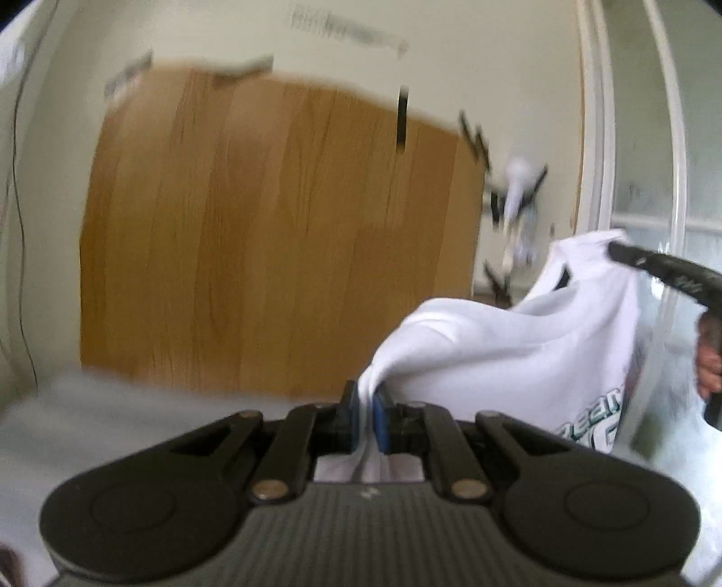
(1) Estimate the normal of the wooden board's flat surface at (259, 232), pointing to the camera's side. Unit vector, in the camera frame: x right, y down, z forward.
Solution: (0.36, 0.18, -0.92)
